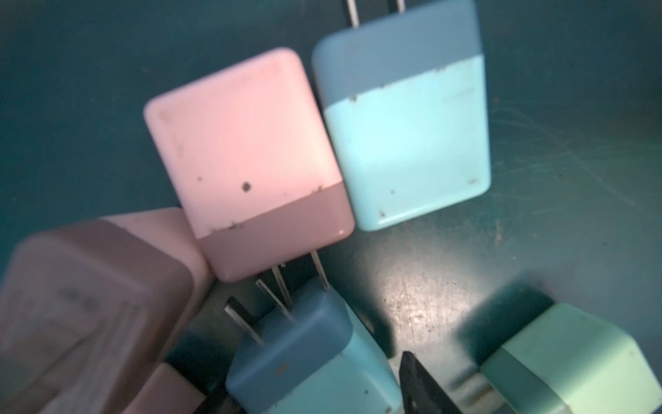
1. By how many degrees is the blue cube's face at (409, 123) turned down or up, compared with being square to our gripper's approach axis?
15° up
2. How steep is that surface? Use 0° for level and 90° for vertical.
1°
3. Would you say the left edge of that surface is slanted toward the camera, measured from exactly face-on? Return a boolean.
true
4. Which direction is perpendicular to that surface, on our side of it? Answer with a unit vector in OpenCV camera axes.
[0.09, 0.15, -0.98]
